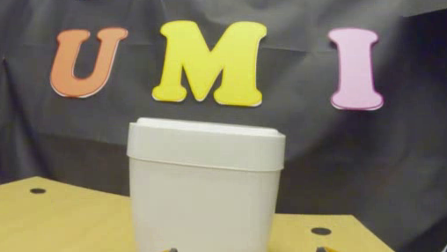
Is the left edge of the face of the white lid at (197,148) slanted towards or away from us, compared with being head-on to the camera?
away
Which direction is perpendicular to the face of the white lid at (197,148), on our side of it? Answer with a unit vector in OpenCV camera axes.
(-0.10, 0.02, -1.00)
